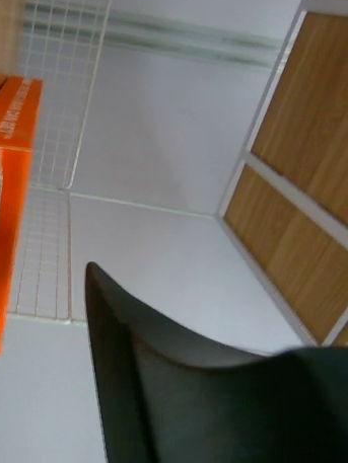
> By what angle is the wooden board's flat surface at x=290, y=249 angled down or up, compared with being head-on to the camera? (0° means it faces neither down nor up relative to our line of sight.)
9° up
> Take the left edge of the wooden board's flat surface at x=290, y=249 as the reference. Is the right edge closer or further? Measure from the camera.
closer
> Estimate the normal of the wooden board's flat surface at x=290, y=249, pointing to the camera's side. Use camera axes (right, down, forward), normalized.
[-0.94, -0.09, -0.32]
